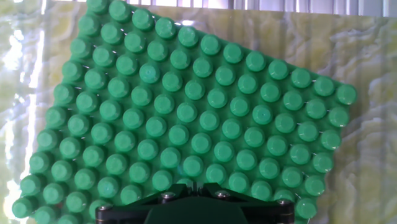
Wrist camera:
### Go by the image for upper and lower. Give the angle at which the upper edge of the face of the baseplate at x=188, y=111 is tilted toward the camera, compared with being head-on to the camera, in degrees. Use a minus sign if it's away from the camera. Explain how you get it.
Normal (right, down, forward): x=0.02, y=-0.01, z=-1.00
Result: -1

